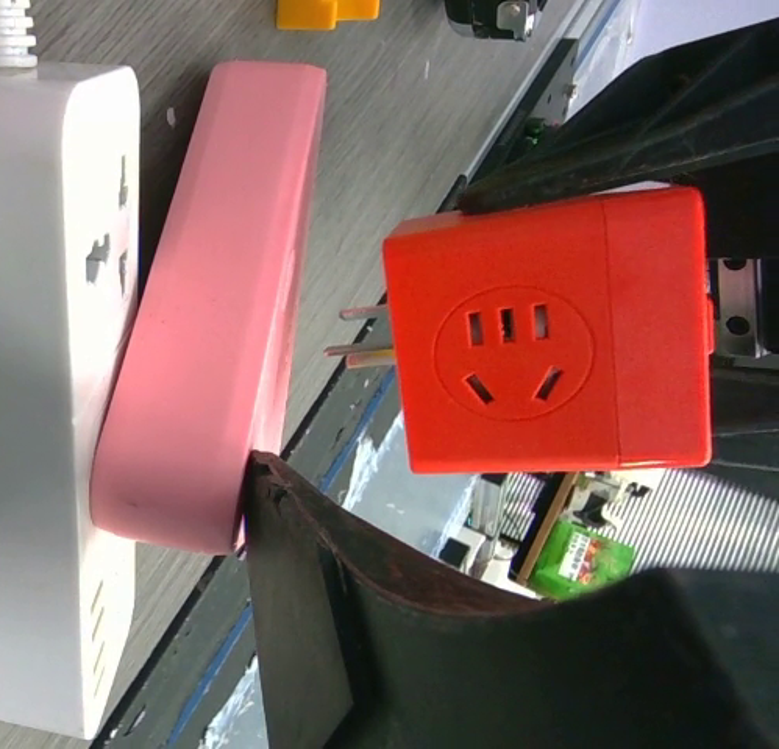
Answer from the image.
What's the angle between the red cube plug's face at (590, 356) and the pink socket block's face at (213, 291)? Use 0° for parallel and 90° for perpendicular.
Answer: 47°
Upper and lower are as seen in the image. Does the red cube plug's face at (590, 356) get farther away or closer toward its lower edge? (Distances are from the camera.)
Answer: farther away
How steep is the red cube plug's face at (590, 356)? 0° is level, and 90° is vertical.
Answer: 75°
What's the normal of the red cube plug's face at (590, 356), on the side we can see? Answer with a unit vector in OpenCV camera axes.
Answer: [-0.11, 0.27, -0.96]
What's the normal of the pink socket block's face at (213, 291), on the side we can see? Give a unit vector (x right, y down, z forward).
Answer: [0.23, -0.45, -0.86]
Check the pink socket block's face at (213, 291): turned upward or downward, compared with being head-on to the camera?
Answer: upward
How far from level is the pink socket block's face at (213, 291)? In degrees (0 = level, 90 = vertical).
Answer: 72°
